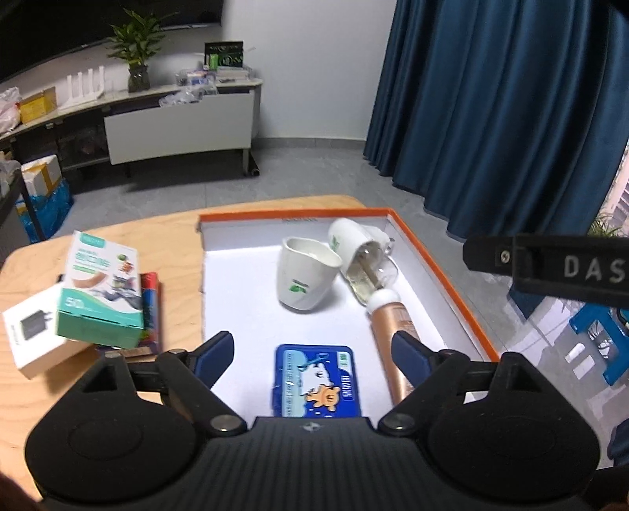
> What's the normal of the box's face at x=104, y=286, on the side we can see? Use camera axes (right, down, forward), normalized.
(0.61, -0.73, -0.29)
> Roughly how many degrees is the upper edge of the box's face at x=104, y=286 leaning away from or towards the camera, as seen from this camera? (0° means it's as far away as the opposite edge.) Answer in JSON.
{"direction": "away", "degrees": 45}
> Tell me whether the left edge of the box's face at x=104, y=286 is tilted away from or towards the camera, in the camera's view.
towards
